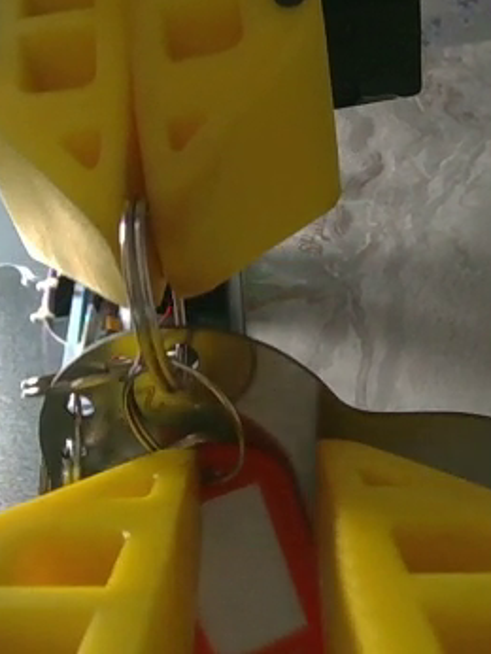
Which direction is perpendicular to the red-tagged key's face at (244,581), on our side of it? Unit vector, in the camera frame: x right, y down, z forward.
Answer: [0.06, 0.29, -0.96]
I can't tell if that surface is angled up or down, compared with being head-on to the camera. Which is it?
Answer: down
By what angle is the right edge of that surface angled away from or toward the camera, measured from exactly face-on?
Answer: 4° away
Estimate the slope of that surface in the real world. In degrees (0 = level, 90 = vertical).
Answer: 53°
